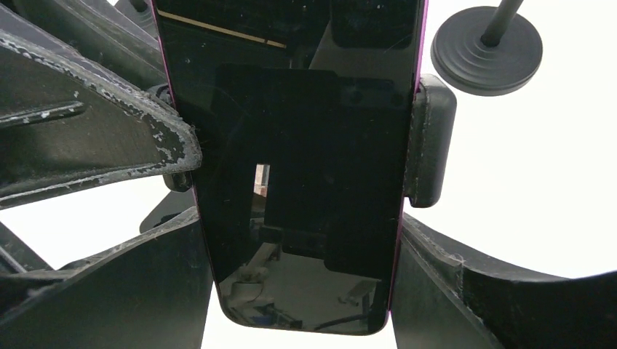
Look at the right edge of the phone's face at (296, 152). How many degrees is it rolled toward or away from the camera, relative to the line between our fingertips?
toward the camera by 6 degrees
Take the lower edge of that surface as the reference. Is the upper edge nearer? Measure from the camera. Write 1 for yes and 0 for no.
1
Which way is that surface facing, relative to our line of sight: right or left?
left
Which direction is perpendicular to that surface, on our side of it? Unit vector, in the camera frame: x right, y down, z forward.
(-0.10, 0.43, -0.90)
